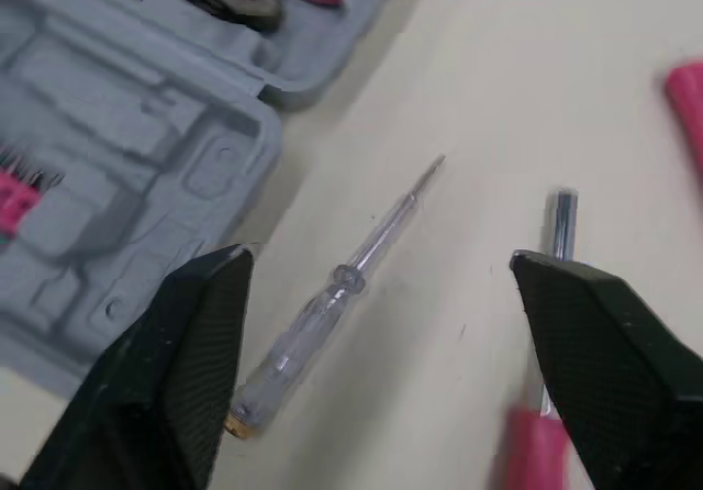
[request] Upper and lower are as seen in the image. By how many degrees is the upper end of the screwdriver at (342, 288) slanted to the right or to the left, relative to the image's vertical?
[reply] 38° right.
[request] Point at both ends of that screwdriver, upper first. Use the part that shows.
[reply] (444, 157) and (230, 432)
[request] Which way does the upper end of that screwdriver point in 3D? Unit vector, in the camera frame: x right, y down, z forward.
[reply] (0.61, -0.77, 0.19)
